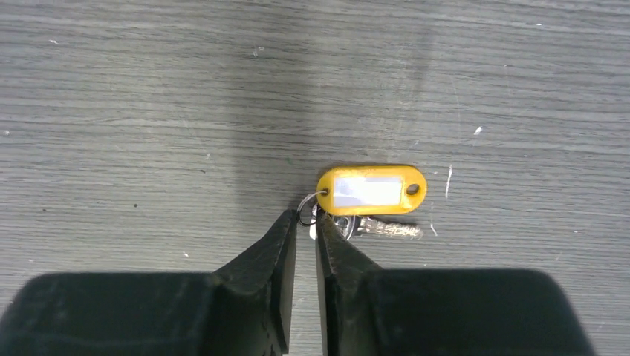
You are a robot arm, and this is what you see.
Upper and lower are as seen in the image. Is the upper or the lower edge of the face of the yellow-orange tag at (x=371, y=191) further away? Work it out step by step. Normal (right, down, forward): x=0.03, y=0.37, z=-0.93
Result: the lower edge
